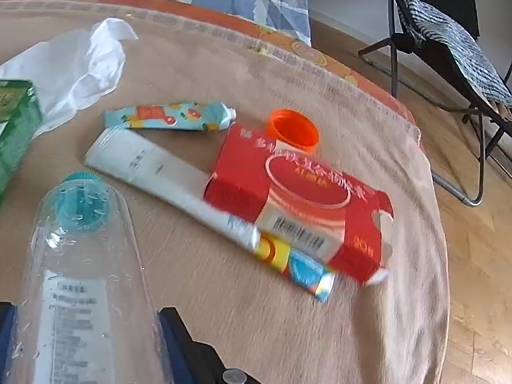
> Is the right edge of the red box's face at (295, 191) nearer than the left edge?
No.
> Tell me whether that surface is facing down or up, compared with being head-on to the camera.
Up.
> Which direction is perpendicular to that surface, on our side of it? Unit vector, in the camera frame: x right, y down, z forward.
x=0.37, y=-0.66, z=-0.65
